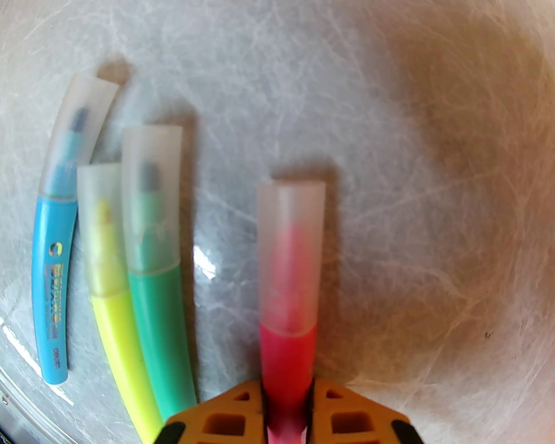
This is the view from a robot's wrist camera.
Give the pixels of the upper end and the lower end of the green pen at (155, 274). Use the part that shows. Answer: (154, 125) and (180, 418)
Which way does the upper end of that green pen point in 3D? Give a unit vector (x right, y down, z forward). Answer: (0.05, -0.98, -0.19)
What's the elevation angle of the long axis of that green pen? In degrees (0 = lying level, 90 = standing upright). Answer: 3 degrees.
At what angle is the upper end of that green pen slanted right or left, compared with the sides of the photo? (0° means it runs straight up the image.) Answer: Left by 5 degrees.
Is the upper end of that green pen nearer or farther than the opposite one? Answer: Nearer.
